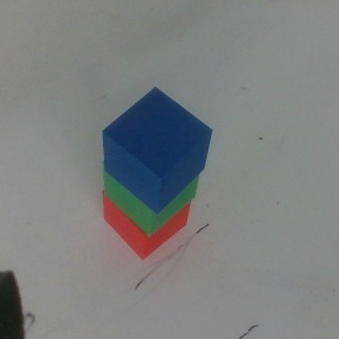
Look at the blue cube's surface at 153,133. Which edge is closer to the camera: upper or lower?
the lower edge

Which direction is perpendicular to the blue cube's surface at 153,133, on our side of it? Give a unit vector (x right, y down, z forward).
x=0.05, y=-0.49, z=-0.87

